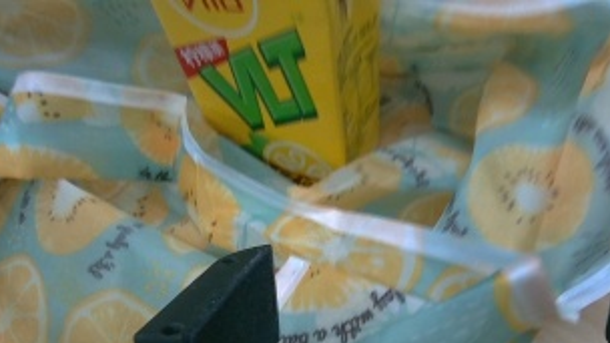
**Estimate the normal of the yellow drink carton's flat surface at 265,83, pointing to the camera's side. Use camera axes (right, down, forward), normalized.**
x=-0.37, y=0.67, z=-0.65

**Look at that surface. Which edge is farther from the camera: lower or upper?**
lower

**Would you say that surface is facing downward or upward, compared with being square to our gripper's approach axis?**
down

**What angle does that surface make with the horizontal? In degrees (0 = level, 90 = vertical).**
83°

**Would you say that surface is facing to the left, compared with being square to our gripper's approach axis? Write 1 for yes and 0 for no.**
1

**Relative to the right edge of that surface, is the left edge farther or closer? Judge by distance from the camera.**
farther

